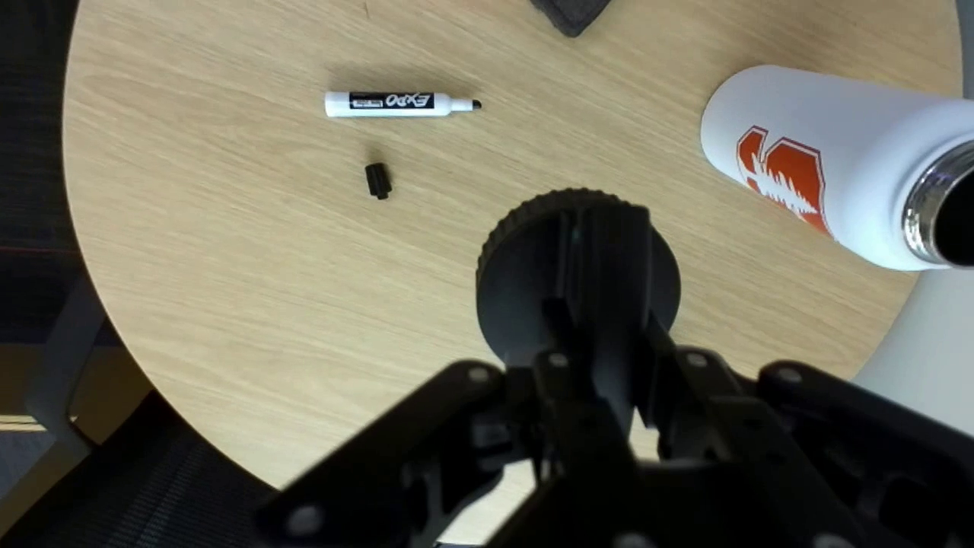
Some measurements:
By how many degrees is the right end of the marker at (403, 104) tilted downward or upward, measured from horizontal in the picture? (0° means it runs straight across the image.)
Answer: 0°
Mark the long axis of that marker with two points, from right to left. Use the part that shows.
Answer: (480, 105) and (324, 104)
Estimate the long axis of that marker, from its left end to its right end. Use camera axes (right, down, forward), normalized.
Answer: [0.99, -0.03, 0.10]
